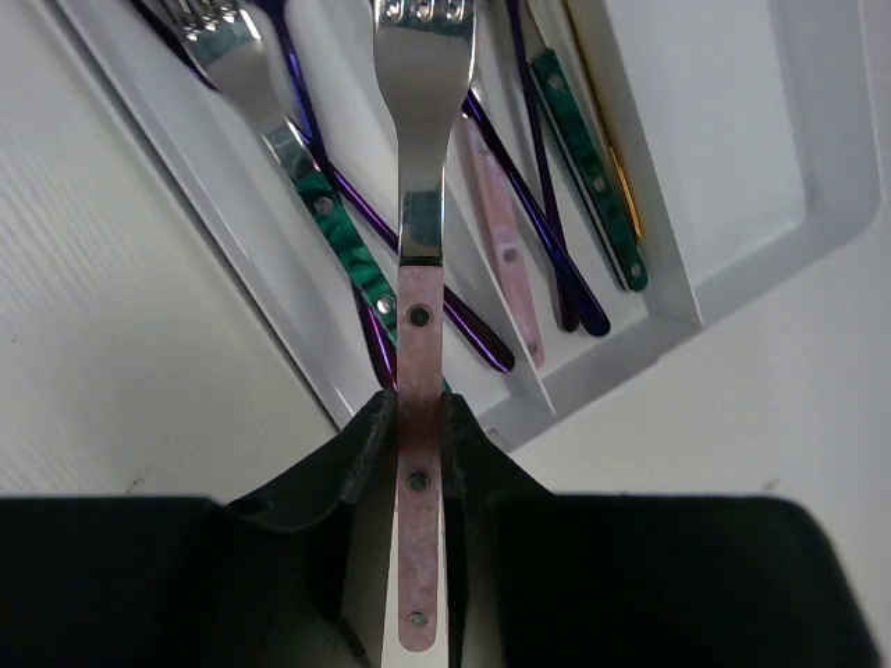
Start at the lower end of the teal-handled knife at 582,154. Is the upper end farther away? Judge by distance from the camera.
no
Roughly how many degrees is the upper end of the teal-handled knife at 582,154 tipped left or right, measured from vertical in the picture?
left by 24 deg
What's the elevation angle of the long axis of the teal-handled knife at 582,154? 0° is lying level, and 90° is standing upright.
1 deg
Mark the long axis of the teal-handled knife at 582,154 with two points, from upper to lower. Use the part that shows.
516,5 and 641,290
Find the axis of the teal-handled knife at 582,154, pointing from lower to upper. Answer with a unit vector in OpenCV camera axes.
x=-0.50, y=-0.76, z=-0.42
